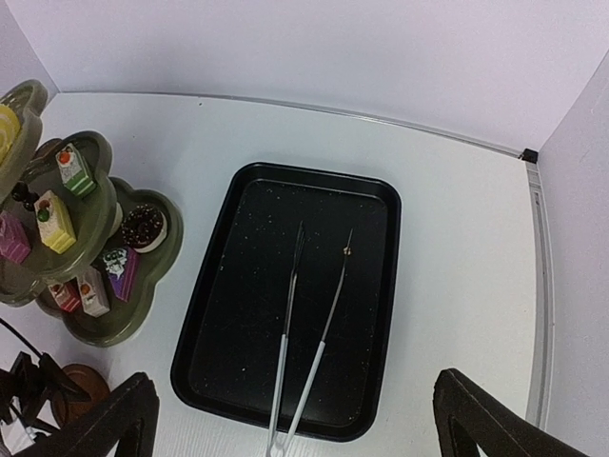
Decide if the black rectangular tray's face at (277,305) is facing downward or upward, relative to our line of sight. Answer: up
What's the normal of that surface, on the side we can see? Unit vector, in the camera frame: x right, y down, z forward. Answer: [-0.02, -0.46, -0.89]
